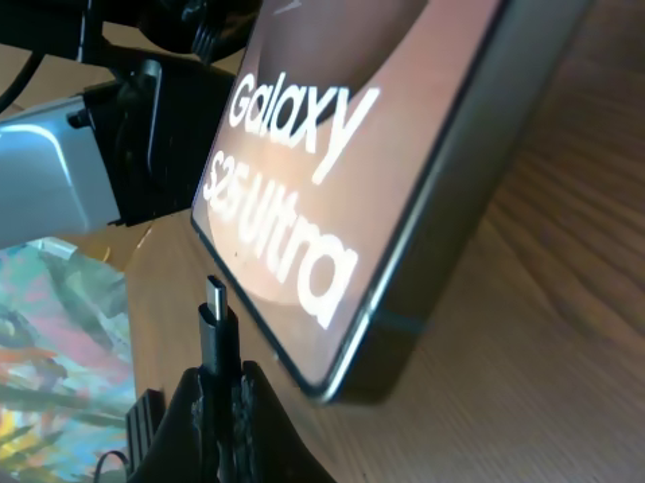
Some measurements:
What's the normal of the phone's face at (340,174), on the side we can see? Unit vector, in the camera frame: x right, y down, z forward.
(-0.81, -0.22, -0.55)
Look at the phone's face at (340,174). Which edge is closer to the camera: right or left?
Right
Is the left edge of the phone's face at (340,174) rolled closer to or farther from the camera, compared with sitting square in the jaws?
Farther
